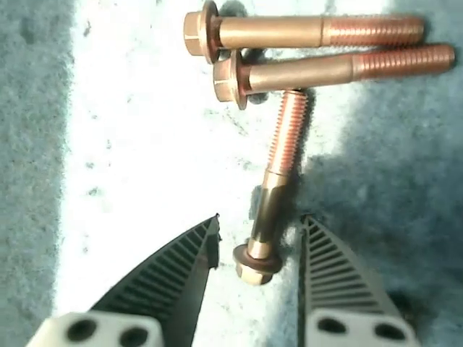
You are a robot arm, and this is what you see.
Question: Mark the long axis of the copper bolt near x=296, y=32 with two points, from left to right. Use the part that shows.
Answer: x=183, y=34 and x=424, y=30

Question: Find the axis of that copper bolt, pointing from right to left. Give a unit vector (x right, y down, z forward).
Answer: [-0.98, -0.05, 0.17]

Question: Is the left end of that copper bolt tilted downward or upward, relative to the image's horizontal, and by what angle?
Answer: Downward by 1 degree

